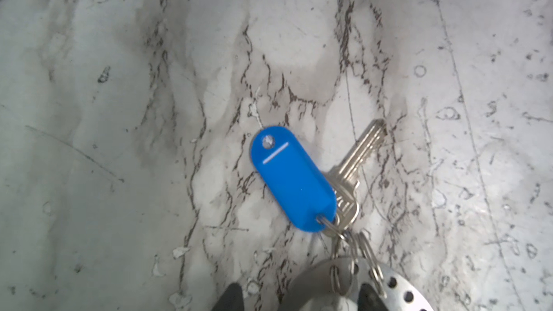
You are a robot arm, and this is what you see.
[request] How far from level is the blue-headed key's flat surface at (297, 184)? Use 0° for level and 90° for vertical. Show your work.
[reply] Normal (right, down, forward): (-0.13, -0.11, -0.98)
Up: (-0.13, -0.13, -0.98)
Result: 1 degree
